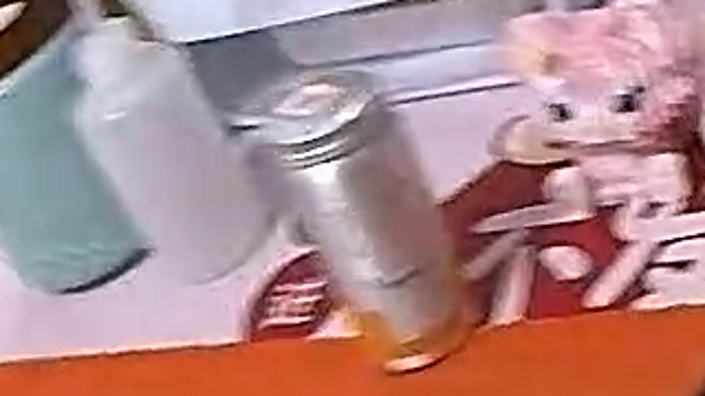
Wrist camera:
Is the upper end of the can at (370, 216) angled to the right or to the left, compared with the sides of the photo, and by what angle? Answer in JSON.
{"direction": "left", "degrees": 26}
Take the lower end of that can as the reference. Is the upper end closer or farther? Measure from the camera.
closer
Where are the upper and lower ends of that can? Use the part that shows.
(304, 73) and (441, 357)
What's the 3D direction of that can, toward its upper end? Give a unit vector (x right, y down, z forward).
x=-0.42, y=-0.83, z=-0.37
